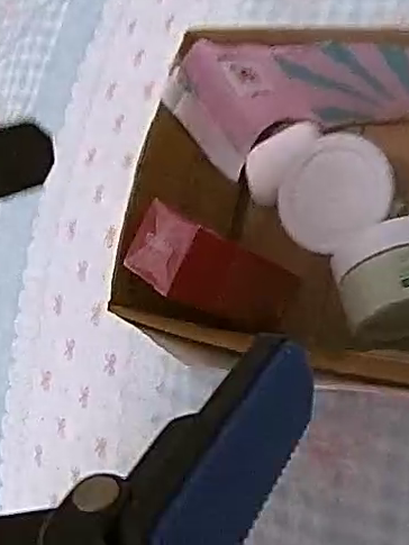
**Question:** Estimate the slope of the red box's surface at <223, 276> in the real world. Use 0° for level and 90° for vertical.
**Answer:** 83°

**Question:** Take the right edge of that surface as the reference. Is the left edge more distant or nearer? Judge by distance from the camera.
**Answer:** Nearer

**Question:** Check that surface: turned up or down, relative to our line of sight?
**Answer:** Down

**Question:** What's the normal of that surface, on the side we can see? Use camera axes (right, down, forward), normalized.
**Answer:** [0.55, 0.47, -0.69]

